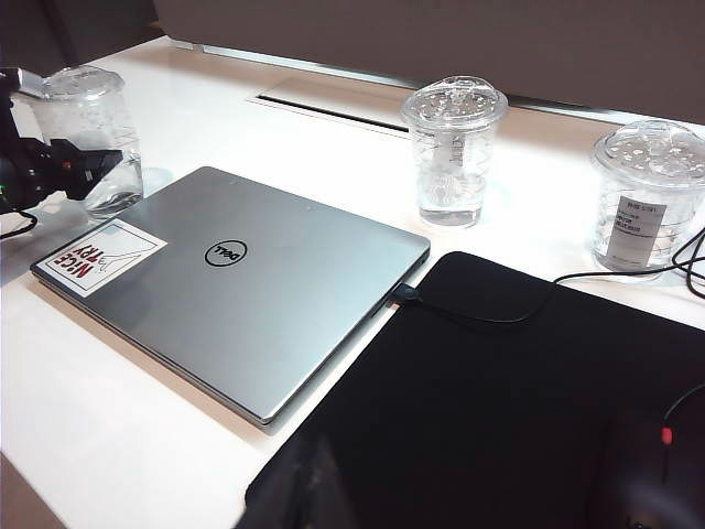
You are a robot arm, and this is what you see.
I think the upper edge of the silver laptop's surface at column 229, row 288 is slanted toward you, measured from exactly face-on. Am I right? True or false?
false
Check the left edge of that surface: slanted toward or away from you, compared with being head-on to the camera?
away from me
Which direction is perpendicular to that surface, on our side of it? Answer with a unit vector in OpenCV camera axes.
x=-0.10, y=-0.76, z=-0.64
